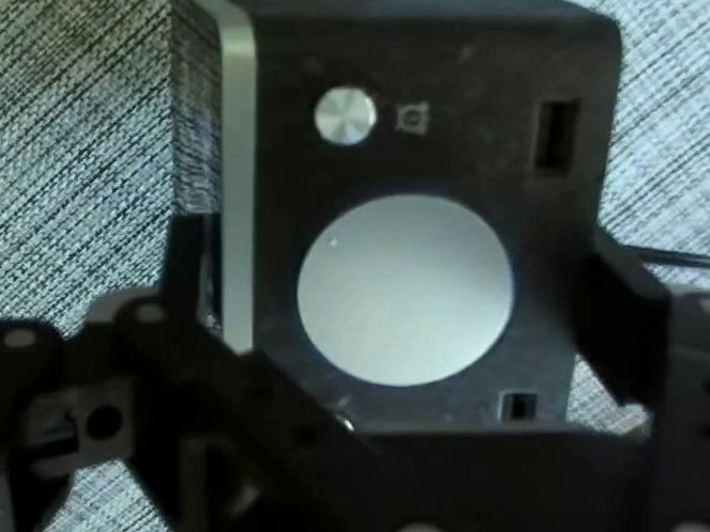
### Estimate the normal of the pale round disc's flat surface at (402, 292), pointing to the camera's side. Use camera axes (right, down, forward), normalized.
[0.20, 0.38, -0.90]

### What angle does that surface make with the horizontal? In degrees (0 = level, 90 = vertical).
11 deg

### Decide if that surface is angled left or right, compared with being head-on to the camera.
right

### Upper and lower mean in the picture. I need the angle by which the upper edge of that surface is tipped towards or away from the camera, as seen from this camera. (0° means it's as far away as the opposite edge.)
25 deg towards

